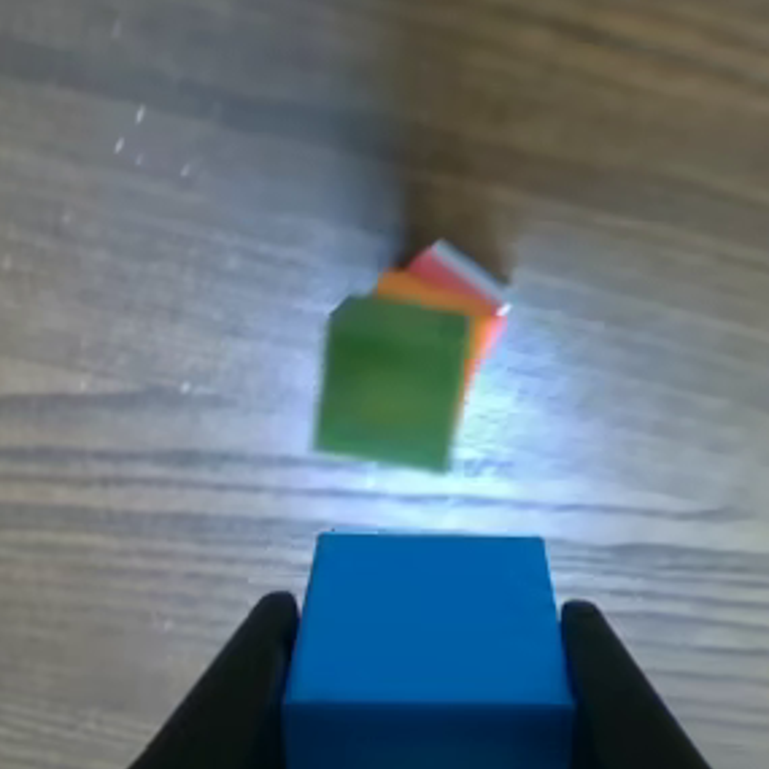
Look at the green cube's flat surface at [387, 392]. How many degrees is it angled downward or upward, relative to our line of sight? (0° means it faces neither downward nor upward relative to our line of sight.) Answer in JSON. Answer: {"direction": "down", "degrees": 13}
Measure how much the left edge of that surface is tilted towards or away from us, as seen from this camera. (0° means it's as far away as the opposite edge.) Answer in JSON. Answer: {"direction": "away", "degrees": 5}
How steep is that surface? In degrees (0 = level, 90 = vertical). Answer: 3 deg
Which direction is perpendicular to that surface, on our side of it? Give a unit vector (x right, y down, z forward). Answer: [-0.08, 0.22, -0.97]
